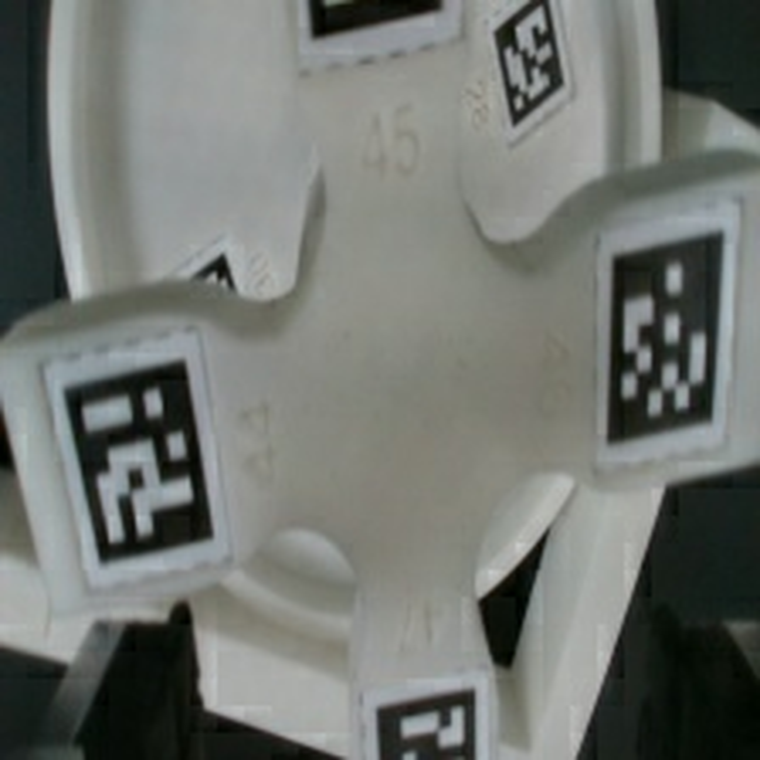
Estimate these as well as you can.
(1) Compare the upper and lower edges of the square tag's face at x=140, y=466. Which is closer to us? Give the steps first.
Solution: Normal (right, down, forward): x=0.07, y=0.36, z=-0.93
Result: the upper edge
